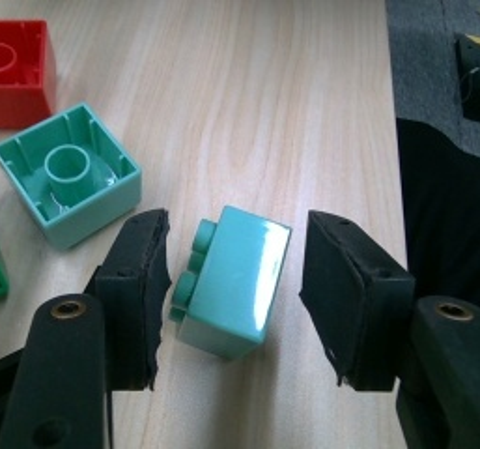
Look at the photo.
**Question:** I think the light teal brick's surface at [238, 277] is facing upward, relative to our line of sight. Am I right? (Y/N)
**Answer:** Y

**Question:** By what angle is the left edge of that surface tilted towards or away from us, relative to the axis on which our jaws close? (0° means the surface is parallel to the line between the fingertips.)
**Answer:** 6° towards

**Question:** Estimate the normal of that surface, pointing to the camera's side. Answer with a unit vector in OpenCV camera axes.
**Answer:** [0.18, -0.43, -0.88]

